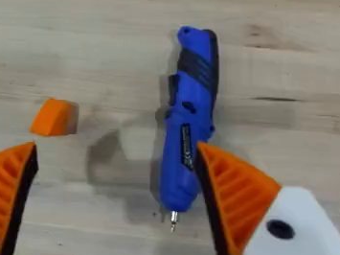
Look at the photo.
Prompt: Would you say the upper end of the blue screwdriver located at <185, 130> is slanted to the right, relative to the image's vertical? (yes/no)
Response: yes

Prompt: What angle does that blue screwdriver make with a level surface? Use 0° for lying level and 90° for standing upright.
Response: 3 degrees

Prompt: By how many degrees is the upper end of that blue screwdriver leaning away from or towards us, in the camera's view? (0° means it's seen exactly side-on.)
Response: 4 degrees away

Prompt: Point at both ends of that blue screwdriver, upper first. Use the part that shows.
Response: <202, 27> and <169, 230>

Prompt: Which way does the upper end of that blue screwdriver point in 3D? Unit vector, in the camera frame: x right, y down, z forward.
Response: (0.16, -0.98, 0.07)

